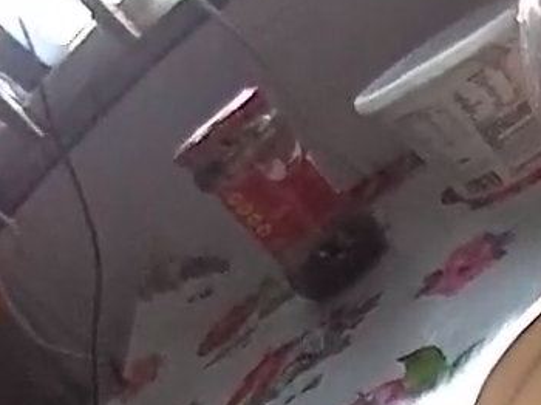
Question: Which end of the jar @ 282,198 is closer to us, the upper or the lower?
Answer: upper

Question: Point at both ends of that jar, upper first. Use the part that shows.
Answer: 207,120 and 358,277

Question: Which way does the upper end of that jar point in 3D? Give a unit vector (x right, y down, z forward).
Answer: (-0.68, -0.72, -0.15)

